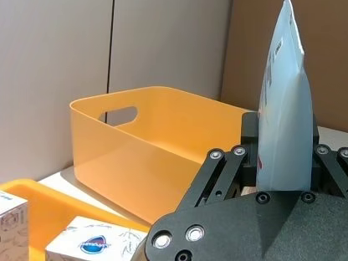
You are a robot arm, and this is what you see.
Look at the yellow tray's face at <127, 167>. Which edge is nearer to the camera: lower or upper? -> The upper edge
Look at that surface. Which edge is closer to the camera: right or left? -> The right edge
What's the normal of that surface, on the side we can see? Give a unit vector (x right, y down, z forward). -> x=-0.67, y=0.34, z=-0.66
